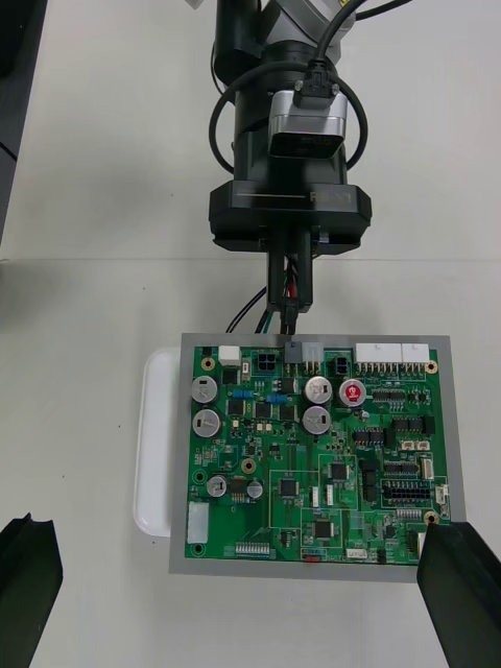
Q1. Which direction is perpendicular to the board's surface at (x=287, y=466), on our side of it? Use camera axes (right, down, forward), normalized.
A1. x=-0.04, y=-0.21, z=-0.98

